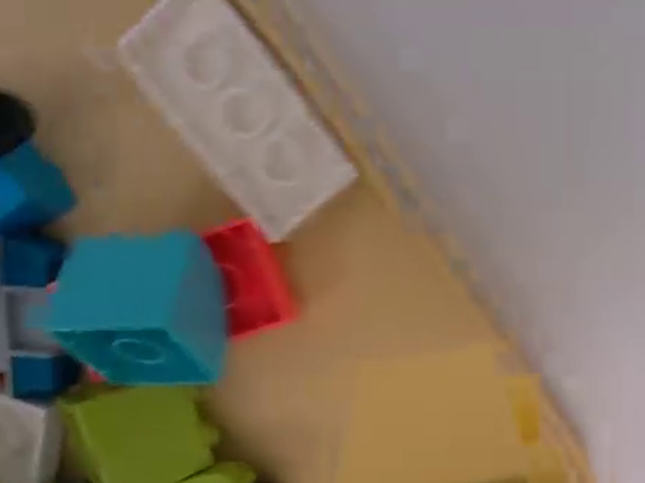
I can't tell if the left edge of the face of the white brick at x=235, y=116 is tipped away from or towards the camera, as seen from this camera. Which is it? Away.
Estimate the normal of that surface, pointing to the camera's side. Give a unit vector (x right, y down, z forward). (-0.26, 0.06, -0.96)
